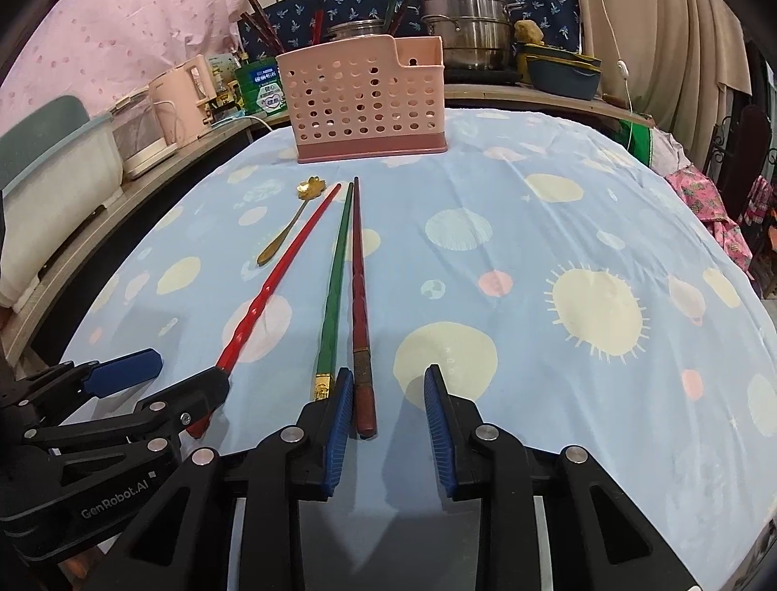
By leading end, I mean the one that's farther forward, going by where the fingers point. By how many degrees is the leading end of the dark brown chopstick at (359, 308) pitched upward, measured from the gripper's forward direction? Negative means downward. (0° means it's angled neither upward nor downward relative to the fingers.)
31
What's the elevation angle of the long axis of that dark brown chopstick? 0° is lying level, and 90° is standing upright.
1 deg
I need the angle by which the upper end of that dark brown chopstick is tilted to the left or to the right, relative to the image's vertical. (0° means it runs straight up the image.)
To the left by 2 deg
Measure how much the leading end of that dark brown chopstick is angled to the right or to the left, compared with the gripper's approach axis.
To the left by 7 deg
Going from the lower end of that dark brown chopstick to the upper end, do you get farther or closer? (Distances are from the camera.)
Farther
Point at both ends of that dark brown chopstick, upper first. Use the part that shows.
(356, 177) and (367, 439)
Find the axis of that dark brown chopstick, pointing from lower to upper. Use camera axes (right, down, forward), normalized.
[-0.10, -0.70, 0.71]
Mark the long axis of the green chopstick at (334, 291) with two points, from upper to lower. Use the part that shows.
(350, 183) and (323, 400)
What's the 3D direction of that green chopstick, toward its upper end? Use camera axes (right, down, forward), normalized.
[-0.04, -0.70, 0.71]
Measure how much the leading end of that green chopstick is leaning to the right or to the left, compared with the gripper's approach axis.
To the left by 3 deg
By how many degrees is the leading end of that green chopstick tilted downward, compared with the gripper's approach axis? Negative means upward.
-31
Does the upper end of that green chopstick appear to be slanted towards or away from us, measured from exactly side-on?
Away from us
